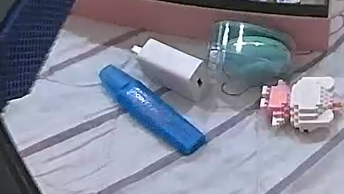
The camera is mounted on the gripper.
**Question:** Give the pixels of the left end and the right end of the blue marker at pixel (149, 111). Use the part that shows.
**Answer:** (101, 69) and (200, 150)

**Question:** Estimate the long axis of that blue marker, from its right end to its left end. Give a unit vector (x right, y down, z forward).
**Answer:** (-0.70, -0.58, 0.43)

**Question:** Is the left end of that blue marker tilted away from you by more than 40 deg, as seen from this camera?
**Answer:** no

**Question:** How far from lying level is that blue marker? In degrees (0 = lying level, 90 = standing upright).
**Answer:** 2 deg

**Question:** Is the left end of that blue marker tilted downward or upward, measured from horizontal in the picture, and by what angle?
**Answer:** 39 deg upward

